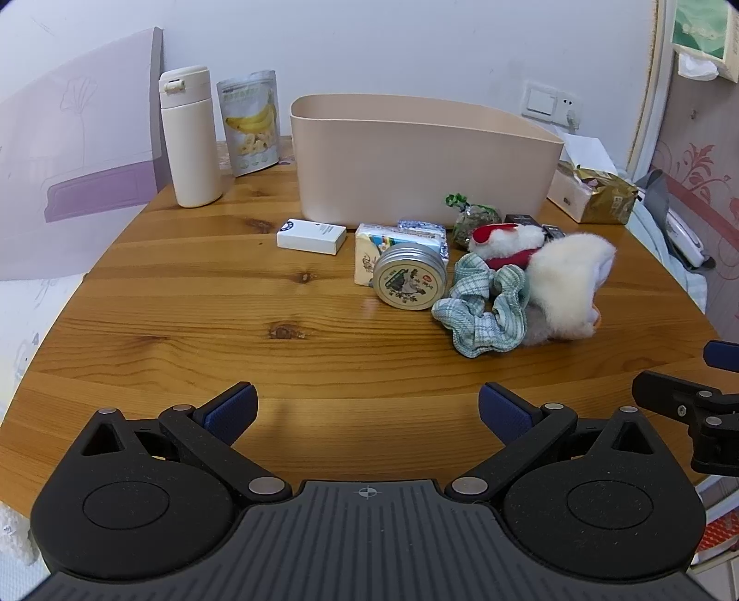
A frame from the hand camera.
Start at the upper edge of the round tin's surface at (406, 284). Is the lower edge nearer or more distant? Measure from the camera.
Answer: more distant
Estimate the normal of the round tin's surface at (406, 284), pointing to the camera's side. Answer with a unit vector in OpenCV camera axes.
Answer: (-0.18, 0.67, -0.72)
